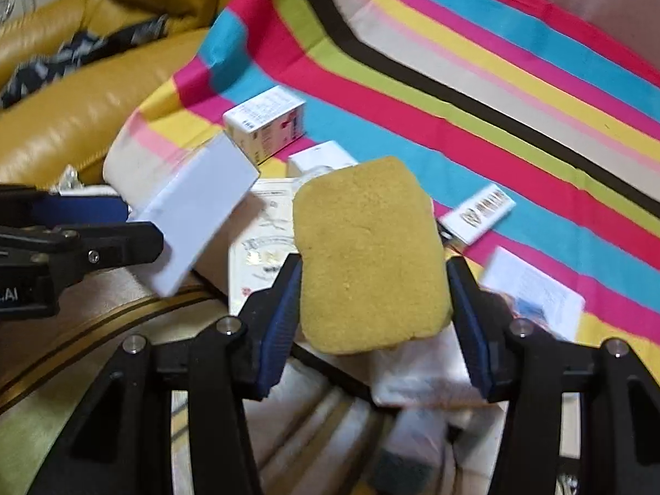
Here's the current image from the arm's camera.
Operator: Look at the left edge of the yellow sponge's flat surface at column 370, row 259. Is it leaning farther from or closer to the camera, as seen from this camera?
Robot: farther
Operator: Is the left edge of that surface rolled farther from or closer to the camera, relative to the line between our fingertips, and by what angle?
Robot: 15 degrees farther
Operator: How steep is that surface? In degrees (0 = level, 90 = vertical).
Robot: 29 degrees
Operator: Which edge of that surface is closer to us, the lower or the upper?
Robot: lower
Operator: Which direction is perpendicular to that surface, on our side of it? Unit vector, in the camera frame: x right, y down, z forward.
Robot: x=-0.38, y=-0.32, z=-0.87
